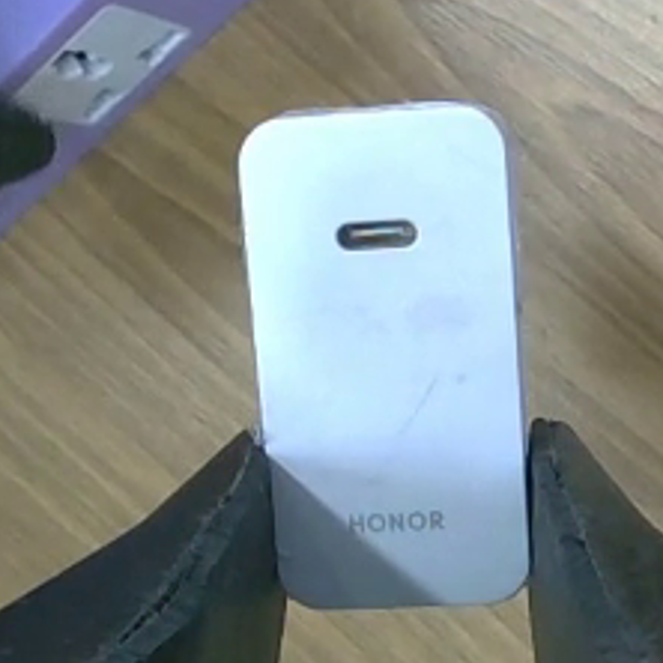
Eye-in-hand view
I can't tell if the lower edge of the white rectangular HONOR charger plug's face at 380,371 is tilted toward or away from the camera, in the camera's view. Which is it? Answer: Away from the camera
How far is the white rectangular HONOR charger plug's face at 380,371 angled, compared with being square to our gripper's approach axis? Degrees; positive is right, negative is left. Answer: -1
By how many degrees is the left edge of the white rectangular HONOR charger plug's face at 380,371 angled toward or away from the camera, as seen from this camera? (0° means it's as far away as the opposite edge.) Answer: Away from the camera by 4 degrees
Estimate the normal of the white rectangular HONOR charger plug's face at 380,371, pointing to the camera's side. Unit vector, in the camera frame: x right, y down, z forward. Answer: [-0.11, 0.17, -0.98]
